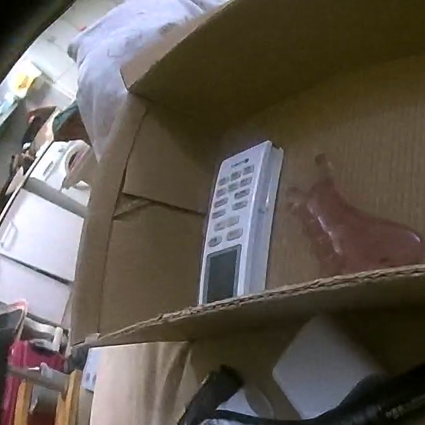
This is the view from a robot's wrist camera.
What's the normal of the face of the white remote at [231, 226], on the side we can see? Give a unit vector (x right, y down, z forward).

x=-0.75, y=-0.31, z=-0.59

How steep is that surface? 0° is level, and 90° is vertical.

18°

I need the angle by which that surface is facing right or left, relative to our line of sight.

48° left

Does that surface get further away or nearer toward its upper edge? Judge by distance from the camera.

further away

